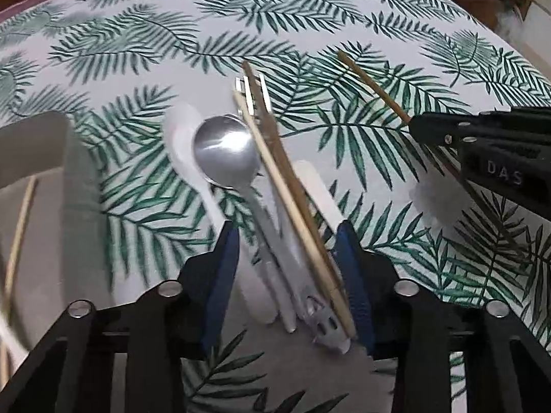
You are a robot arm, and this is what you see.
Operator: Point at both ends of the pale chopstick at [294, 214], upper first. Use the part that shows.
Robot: [235, 90] and [355, 336]
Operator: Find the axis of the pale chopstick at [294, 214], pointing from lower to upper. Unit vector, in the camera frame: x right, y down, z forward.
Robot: [-0.39, -0.85, 0.36]
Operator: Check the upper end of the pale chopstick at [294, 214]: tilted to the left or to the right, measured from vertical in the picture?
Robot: left
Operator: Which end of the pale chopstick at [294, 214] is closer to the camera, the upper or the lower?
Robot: lower
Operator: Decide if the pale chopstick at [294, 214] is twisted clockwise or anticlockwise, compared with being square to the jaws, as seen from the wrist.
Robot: anticlockwise
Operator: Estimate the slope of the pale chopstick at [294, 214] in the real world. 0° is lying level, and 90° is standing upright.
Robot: 5 degrees
